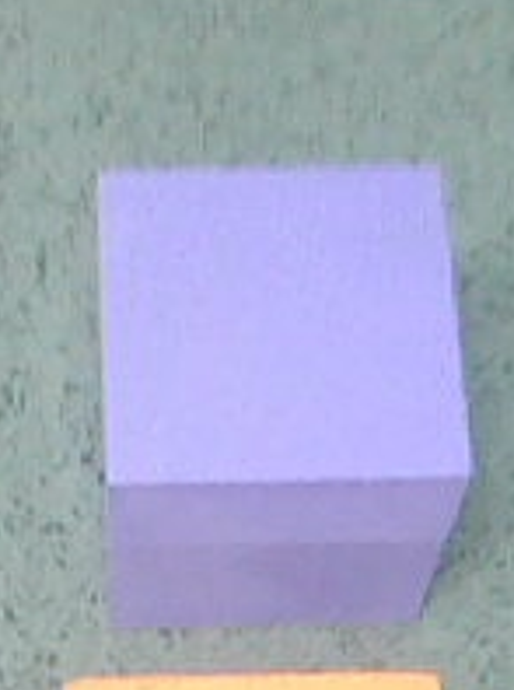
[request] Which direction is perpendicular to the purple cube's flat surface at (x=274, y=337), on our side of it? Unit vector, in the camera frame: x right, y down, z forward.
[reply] (0.05, -0.52, -0.85)
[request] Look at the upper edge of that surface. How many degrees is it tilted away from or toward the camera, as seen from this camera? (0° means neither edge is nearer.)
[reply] 32° away from the camera.
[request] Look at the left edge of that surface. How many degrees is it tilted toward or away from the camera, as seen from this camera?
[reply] 4° toward the camera.
